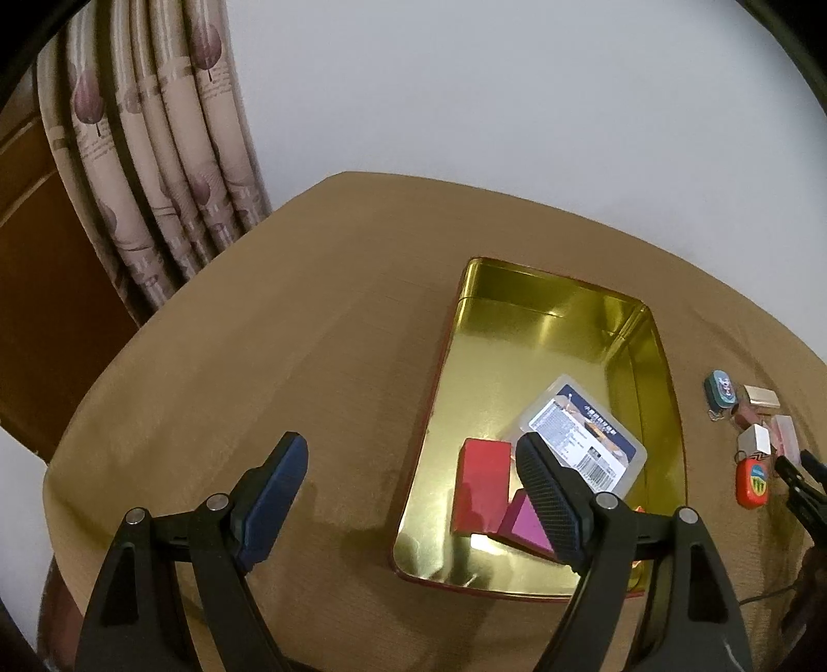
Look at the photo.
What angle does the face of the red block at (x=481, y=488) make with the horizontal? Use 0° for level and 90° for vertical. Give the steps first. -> Normal (right, down, forward): x=-0.01, y=-0.62, z=-0.79
Up: x=-0.02, y=-0.66, z=-0.75
Result: 4°
